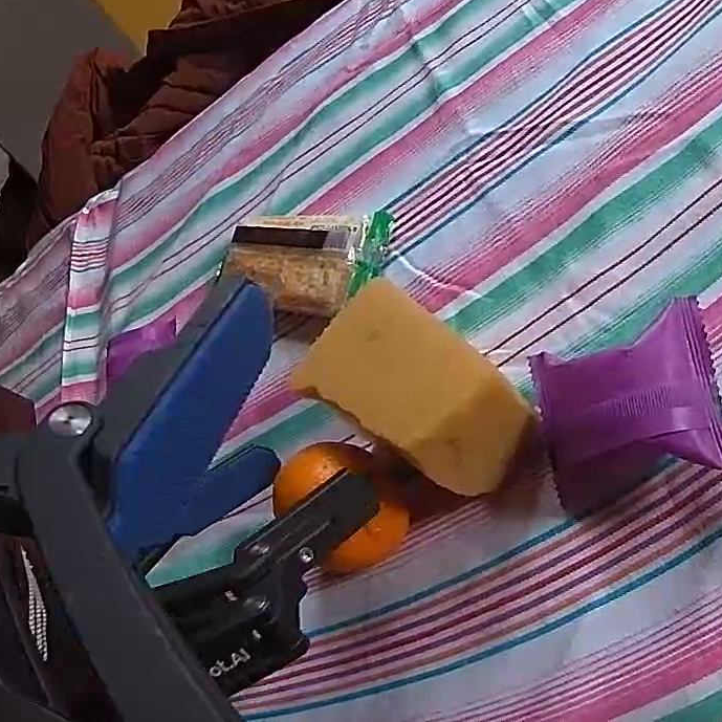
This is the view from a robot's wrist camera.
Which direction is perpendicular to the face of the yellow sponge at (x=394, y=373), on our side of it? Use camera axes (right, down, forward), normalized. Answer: x=-0.52, y=-0.57, z=-0.64
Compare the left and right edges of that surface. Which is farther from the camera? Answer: Left.
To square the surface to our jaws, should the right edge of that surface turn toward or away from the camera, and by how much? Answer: Turn it 22° away from the camera.
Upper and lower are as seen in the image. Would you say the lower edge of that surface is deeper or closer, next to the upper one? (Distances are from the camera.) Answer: Closer.
